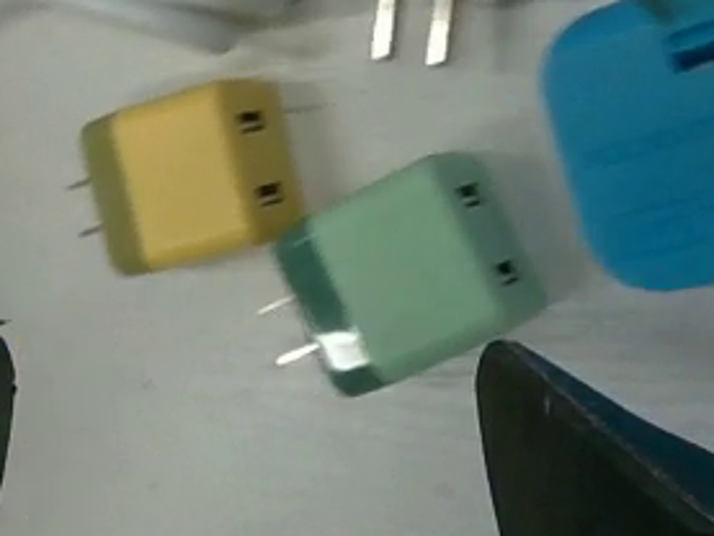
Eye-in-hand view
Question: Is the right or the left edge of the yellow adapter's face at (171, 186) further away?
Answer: Left

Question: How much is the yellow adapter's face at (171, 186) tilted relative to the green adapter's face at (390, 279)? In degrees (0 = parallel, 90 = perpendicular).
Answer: 2 degrees

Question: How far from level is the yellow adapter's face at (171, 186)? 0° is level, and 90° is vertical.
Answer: 5 degrees

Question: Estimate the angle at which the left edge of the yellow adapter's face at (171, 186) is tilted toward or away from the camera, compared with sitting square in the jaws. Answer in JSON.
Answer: {"direction": "away", "degrees": 29}

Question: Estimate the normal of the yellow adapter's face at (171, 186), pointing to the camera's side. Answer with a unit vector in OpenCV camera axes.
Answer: [-0.39, 0.16, -0.91]

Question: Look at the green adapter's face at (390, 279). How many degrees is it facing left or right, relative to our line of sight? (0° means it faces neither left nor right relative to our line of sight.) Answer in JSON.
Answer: {"direction": "left", "degrees": 23}

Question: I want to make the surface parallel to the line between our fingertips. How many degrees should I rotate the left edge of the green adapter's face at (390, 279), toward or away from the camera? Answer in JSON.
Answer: {"turn": "toward", "degrees": 30}

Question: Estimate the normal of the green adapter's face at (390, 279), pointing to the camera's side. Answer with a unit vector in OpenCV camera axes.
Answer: [-0.42, 0.19, -0.89]

